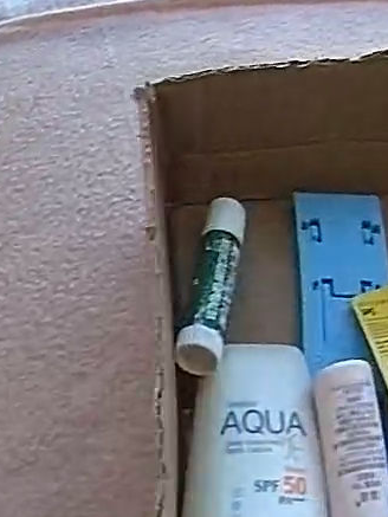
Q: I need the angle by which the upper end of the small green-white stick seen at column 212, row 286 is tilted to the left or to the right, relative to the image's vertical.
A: Right by 12°
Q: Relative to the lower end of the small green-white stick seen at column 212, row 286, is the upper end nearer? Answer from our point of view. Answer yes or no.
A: No
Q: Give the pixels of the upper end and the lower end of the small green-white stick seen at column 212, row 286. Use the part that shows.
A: column 229, row 198 and column 191, row 374
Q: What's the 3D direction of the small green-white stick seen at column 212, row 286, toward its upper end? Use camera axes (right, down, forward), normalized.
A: (0.18, -0.69, 0.70)
